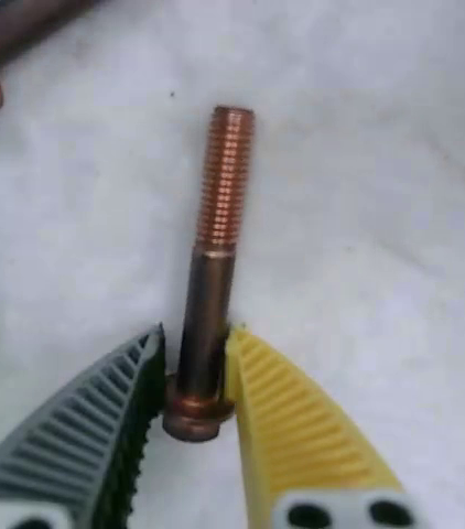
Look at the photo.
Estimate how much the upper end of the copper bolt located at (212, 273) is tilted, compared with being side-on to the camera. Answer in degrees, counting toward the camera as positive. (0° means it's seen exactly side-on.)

21

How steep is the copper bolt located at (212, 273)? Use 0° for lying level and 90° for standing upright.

7 degrees

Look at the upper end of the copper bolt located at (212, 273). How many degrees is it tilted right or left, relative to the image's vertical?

7 degrees right

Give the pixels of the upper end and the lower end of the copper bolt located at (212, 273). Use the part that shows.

(233, 107) and (191, 442)

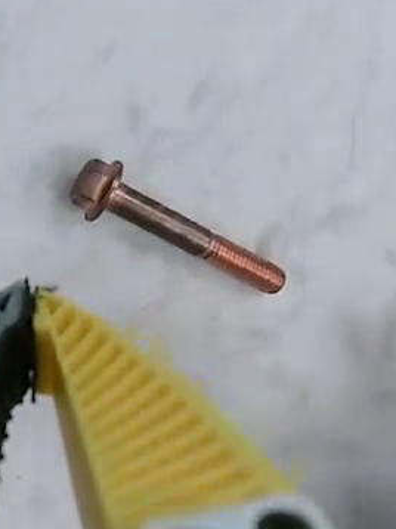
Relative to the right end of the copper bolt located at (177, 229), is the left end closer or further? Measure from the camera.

Closer

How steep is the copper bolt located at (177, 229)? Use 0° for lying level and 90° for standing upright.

3 degrees

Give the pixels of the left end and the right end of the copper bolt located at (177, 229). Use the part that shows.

(77, 176) and (283, 285)

